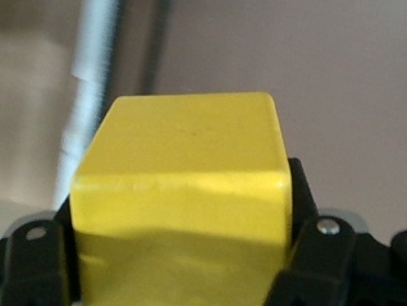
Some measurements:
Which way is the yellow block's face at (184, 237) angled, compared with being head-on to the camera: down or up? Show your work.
Normal (right, down, forward): x=-0.07, y=0.43, z=-0.90
Result: down
